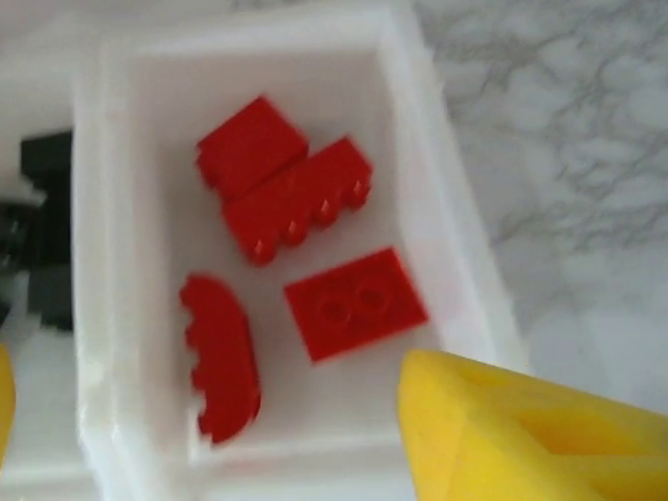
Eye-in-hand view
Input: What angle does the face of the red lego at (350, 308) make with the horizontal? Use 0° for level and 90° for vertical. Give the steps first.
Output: Normal (right, down, forward): (0.15, -0.20, -0.97)
Up: (0.04, -0.25, -0.97)
Result: 7°.
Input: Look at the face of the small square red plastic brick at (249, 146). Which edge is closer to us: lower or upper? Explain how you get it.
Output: Normal (right, down, forward): (0.01, -0.21, -0.98)
Result: The lower edge.
